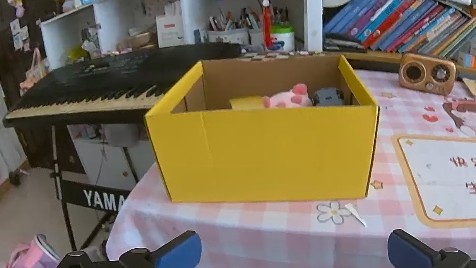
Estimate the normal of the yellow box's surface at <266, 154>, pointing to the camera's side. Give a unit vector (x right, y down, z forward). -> (-0.15, 0.49, -0.86)
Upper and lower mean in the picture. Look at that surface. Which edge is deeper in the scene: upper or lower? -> The lower edge.
